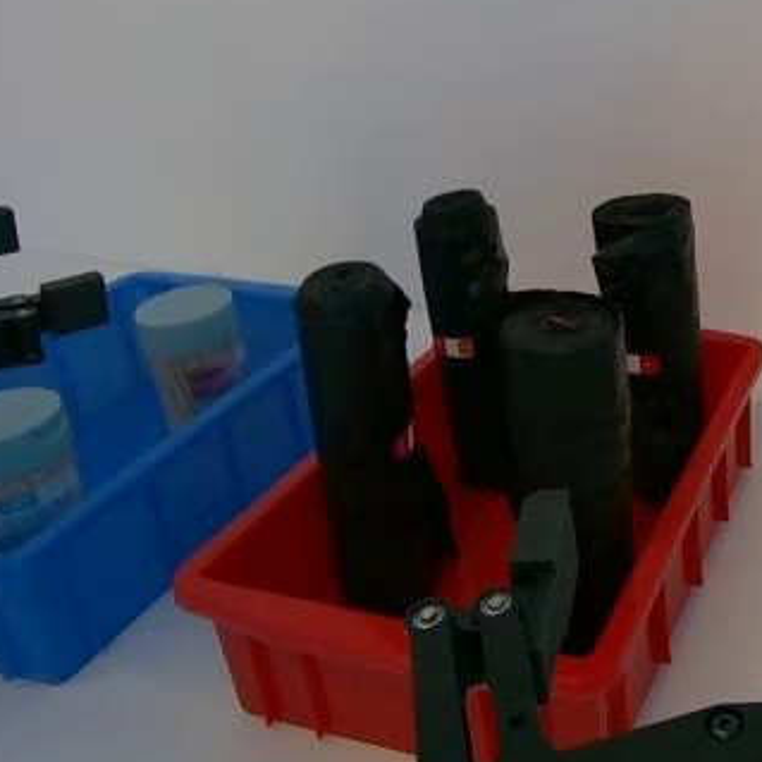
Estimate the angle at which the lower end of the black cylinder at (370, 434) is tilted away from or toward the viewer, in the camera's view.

Away by 35 deg

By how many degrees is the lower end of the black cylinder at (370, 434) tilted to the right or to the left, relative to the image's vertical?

Right by 10 deg

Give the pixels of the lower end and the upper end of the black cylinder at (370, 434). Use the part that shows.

(401, 614) and (342, 262)

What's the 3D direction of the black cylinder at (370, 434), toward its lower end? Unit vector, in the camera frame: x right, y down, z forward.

(0.15, 0.84, 0.52)

